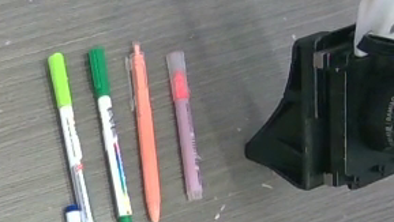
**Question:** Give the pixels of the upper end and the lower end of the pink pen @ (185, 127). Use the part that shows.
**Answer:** (175, 51) and (195, 200)

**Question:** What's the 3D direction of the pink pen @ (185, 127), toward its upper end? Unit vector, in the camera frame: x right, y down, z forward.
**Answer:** [-0.16, -0.94, 0.29]

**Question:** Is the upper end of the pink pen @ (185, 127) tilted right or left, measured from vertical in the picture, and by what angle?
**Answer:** 8 degrees left

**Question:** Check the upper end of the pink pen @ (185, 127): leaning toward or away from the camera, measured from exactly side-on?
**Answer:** Away from the camera

